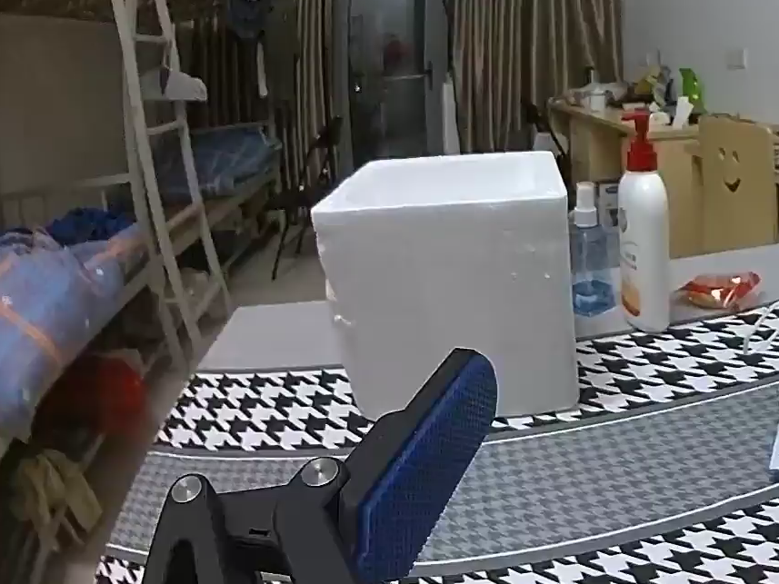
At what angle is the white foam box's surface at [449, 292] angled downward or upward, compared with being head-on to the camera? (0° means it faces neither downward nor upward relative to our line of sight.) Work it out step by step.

Normal (right, down, forward): [-0.21, 0.39, -0.90]
Result: Down by 23 deg

